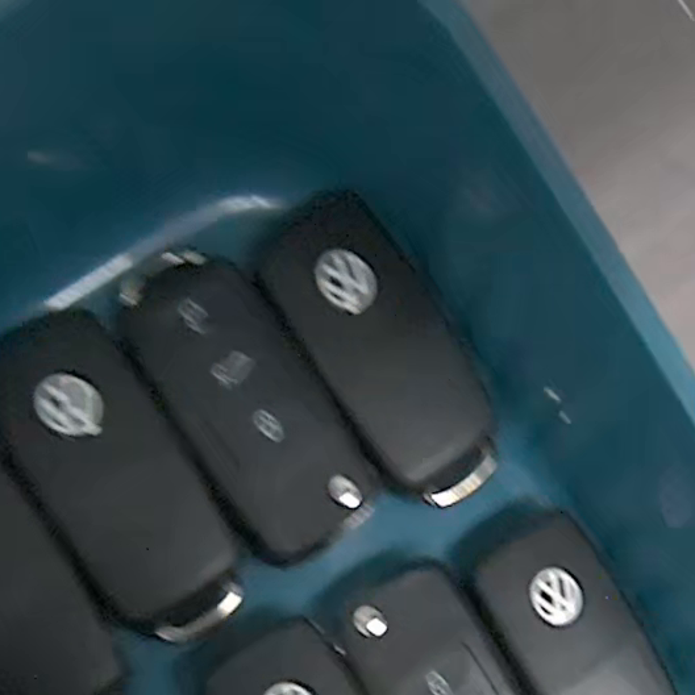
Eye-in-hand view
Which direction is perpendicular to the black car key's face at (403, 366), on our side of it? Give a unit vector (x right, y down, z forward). [0.15, -0.34, -0.93]
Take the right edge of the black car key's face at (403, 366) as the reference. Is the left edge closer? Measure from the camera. yes
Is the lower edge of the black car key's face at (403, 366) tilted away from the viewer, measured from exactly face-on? no
